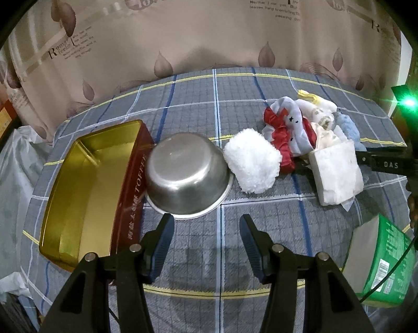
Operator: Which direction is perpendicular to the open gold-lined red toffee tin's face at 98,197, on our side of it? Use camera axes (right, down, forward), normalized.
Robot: (-0.09, -0.55, -0.83)
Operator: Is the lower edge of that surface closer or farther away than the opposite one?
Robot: Closer
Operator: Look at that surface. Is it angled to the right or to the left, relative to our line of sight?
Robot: Left
